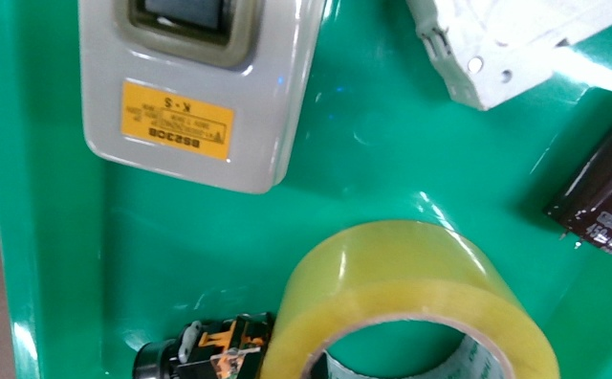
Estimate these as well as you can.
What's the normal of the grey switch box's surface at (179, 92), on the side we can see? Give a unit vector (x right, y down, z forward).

(-0.04, 0.36, -0.93)

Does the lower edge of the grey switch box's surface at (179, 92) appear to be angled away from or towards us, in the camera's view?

away

